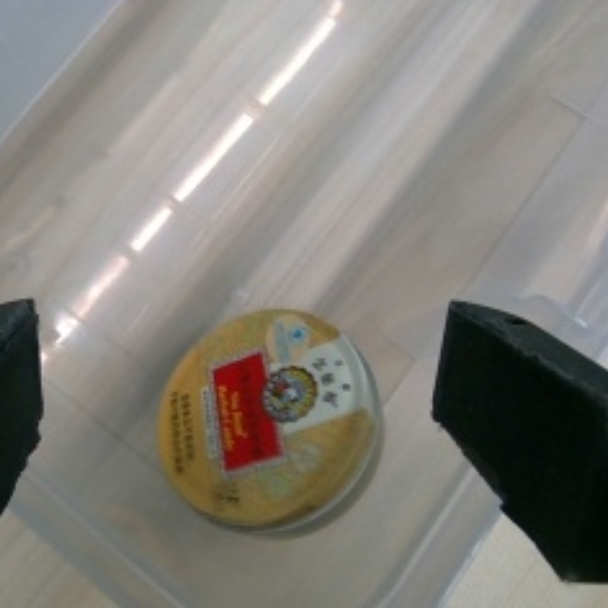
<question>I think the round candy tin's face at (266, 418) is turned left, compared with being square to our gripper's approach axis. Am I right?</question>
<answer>Yes.</answer>
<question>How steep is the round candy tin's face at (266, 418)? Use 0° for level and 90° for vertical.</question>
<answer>21 degrees.</answer>
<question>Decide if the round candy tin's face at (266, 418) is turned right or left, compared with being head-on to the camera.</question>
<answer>Left.</answer>
